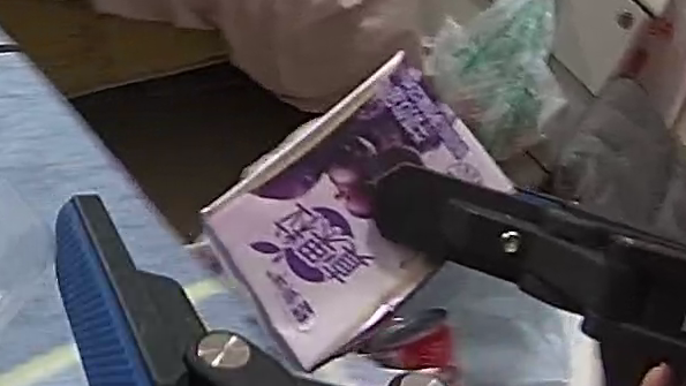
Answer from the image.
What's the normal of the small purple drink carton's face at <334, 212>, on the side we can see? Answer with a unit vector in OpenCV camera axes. [0.13, -0.23, -0.96]
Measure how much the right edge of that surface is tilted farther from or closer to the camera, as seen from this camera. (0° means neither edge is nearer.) farther by 7°
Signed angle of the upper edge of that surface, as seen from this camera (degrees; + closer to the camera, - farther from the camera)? -12
